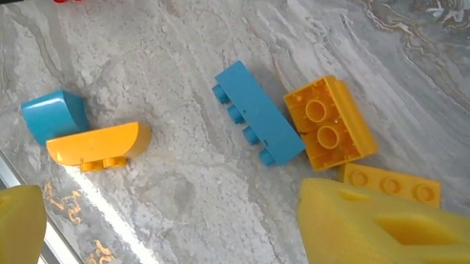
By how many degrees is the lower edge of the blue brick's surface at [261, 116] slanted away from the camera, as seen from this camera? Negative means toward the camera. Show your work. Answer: Normal (right, down, forward): (-0.05, -0.09, -0.99)
Result: -7
